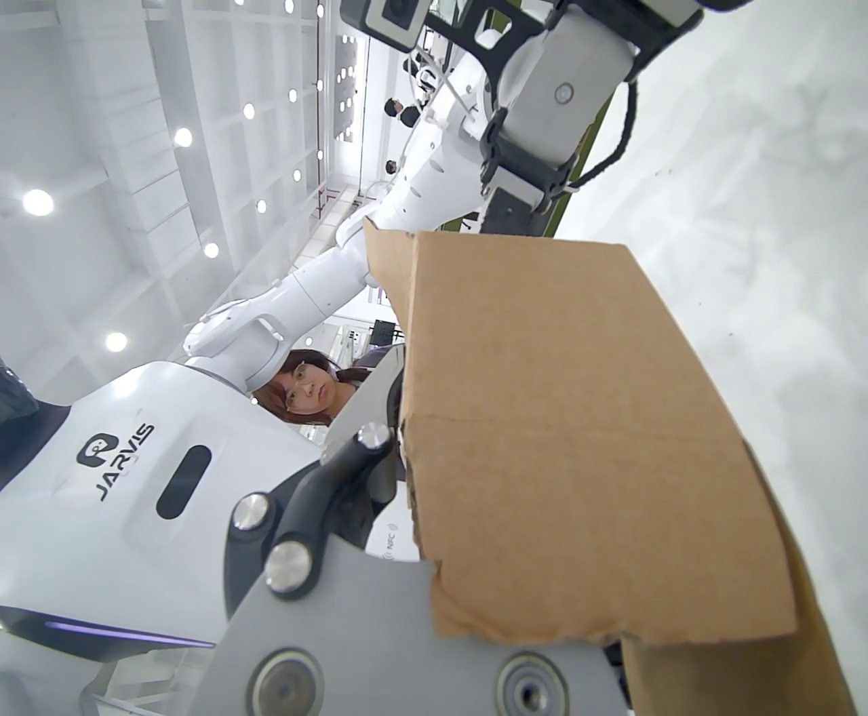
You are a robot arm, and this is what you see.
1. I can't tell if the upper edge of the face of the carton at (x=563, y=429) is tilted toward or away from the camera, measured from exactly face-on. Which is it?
Away.
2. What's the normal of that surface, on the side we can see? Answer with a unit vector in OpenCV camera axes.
x=0.04, y=-0.61, z=-0.79
